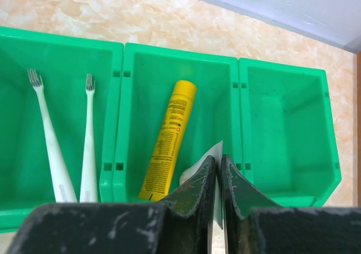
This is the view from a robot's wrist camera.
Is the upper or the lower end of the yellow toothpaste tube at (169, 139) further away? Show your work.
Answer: Ends: upper (186, 80); lower (152, 200)
Axis, lower to upper (right, down, forward): [0.24, -0.92, 0.29]
Result: the upper end
